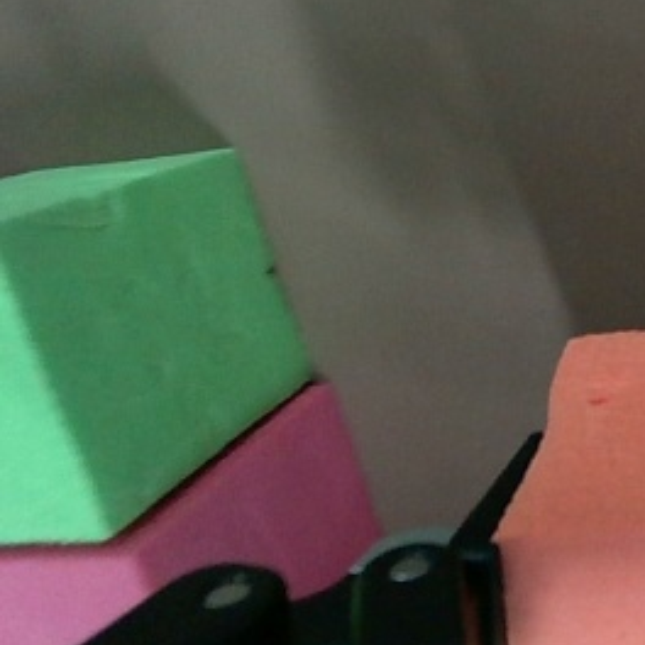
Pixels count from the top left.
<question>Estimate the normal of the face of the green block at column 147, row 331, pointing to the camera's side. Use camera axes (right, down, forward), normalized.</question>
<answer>[0.79, -0.07, -0.61]</answer>
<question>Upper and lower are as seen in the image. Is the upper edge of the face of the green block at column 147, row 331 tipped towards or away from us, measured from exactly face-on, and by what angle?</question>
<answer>5° away</answer>
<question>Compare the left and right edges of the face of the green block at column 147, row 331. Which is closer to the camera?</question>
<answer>Left</answer>
